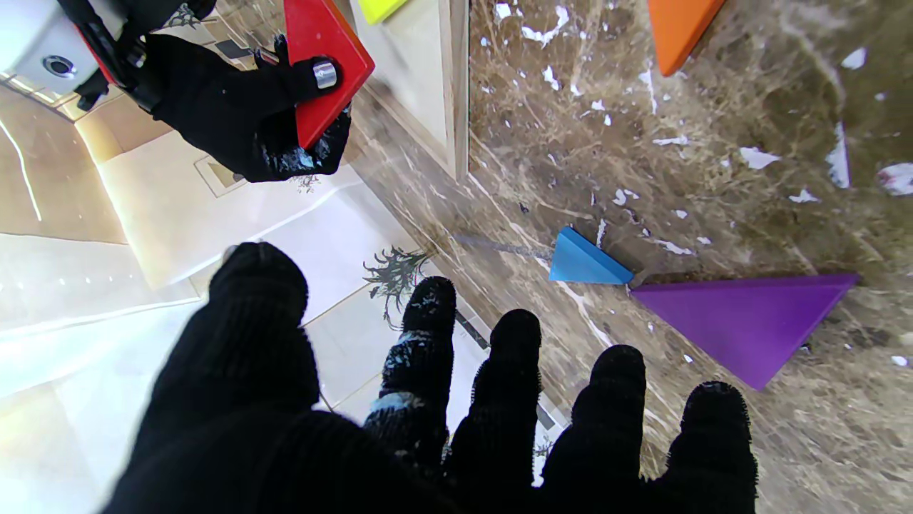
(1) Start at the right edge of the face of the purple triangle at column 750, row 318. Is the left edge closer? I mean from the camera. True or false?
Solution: False
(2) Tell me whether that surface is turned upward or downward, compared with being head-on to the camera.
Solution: Down
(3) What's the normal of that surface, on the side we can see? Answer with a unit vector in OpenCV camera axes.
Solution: (-0.82, 0.47, -0.31)
